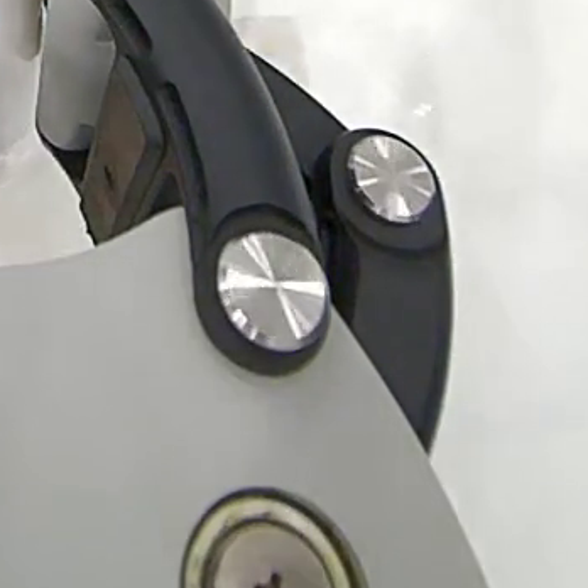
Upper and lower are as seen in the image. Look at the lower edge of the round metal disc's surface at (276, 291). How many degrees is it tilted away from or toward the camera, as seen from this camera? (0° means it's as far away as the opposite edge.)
toward by 32 degrees
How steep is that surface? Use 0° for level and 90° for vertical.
39 degrees
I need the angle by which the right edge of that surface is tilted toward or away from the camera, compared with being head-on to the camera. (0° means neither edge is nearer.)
away by 19 degrees
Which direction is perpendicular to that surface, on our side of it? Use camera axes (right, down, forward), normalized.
[0.29, -0.51, -0.81]
